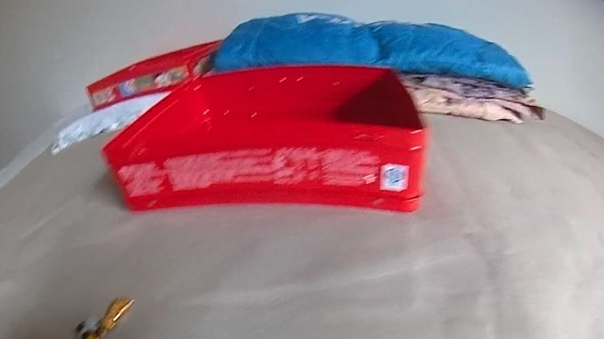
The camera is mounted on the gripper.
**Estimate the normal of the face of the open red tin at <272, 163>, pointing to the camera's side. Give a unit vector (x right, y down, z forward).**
x=-0.13, y=0.44, z=-0.89

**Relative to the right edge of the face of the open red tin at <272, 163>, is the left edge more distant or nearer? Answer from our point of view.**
more distant

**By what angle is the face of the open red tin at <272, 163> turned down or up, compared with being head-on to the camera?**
down by 26 deg

